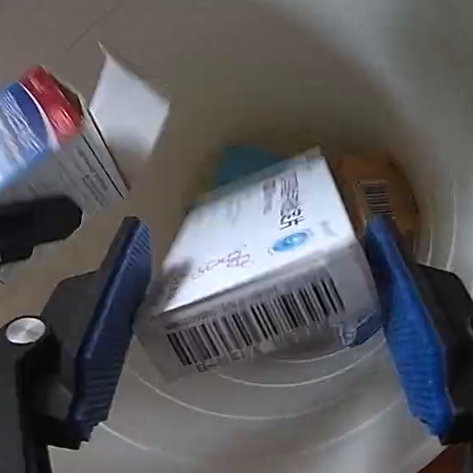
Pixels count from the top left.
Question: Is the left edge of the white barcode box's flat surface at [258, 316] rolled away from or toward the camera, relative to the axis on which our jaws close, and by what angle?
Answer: toward by 2°

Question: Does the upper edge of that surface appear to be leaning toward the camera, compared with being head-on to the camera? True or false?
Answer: true

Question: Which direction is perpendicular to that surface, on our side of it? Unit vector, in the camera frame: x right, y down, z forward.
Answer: [-0.01, 0.24, -0.97]

